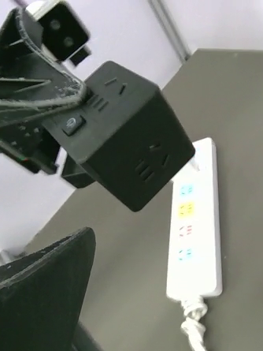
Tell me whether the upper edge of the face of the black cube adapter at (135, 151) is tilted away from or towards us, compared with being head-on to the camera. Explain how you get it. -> Normal (right, down, forward): (0.53, 0.46, -0.71)
Result: towards
